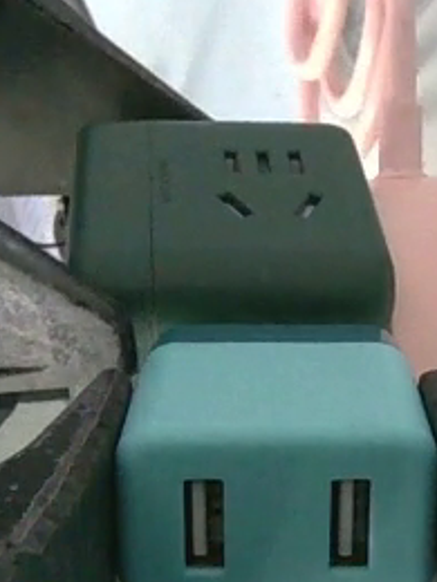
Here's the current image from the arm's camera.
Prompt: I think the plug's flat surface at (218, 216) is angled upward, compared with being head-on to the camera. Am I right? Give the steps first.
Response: Normal (right, down, forward): [0.01, -0.75, -0.66]
Result: yes

